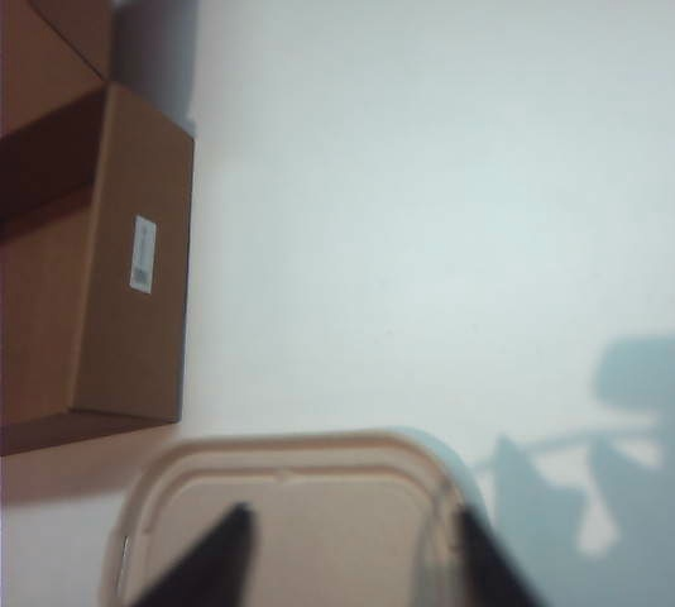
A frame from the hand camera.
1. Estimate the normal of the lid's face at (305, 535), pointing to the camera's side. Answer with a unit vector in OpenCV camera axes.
x=-0.57, y=-0.24, z=-0.78
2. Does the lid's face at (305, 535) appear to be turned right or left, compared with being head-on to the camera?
left
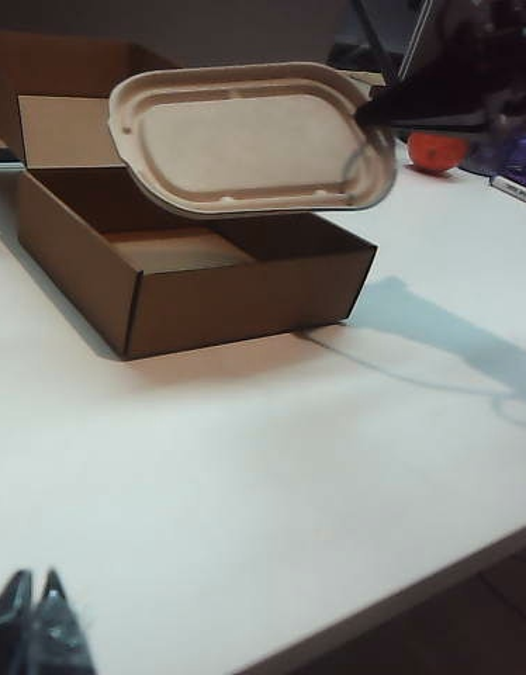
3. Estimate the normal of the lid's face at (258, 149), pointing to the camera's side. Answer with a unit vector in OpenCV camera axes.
x=0.39, y=-0.42, z=-0.82
